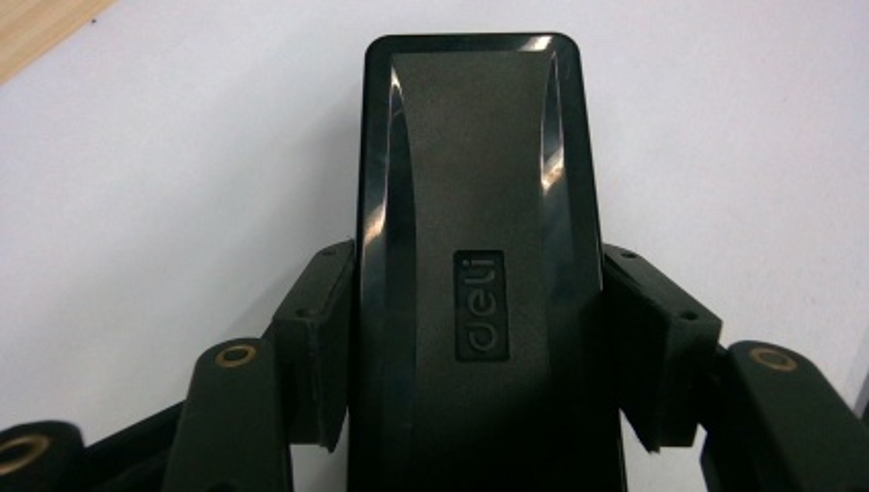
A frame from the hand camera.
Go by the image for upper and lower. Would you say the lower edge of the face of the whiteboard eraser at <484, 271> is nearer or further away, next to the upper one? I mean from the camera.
Nearer
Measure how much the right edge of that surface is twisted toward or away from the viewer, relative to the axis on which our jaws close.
Away by 1 deg
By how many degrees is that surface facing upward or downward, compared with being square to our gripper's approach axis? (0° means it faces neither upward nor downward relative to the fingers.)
Up by 33 deg
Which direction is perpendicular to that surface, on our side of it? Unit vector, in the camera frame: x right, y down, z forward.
x=0.01, y=-0.28, z=-0.96
